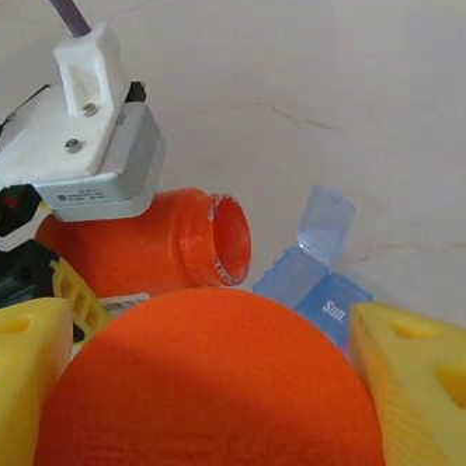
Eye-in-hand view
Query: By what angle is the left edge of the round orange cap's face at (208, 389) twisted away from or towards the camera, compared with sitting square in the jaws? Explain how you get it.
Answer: Normal (right, down, forward): (0.06, -0.50, -0.86)
Line between the fingertips: (1.00, 0.00, 0.04)
Result: Towards the camera by 1°.
